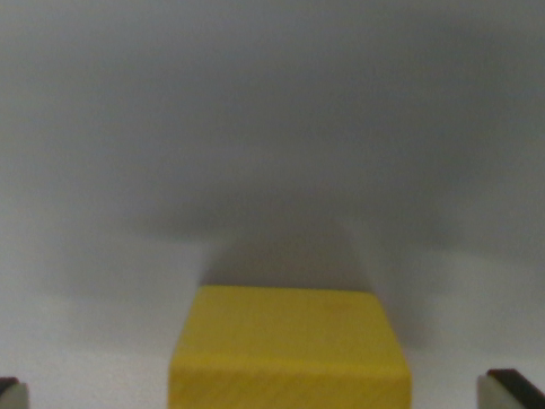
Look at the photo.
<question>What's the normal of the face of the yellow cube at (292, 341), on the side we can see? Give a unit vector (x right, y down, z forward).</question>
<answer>x=0.05, y=-0.98, z=-0.21</answer>
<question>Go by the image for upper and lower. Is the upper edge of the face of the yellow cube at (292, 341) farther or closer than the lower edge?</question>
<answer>farther</answer>
